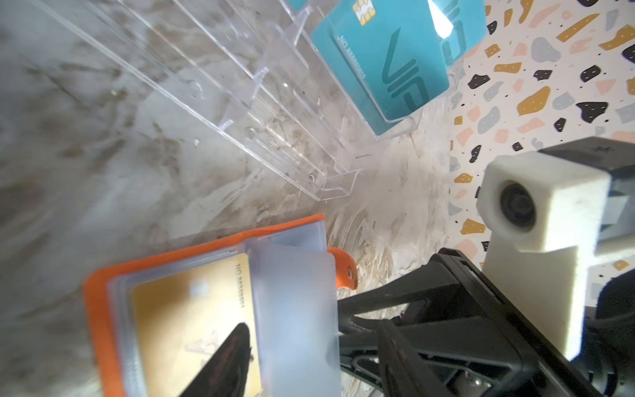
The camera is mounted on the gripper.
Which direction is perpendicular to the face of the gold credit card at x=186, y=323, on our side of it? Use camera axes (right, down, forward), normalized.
x=0.70, y=0.02, z=-0.72
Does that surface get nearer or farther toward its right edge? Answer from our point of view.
Farther.
